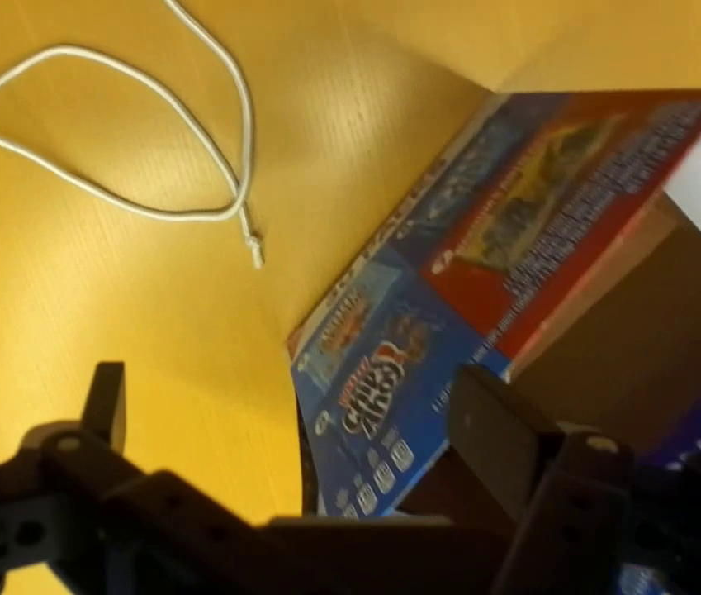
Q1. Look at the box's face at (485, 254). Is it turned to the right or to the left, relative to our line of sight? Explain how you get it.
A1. Normal (right, down, forward): (-0.70, -0.56, -0.44)
Result: left

